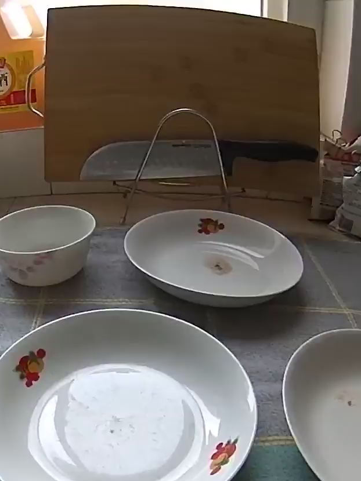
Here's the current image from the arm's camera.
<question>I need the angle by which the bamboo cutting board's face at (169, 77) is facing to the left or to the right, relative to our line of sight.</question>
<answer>Right by 5 degrees.</answer>
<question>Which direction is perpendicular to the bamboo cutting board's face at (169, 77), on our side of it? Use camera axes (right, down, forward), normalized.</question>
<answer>[0.11, 0.09, -0.99]</answer>
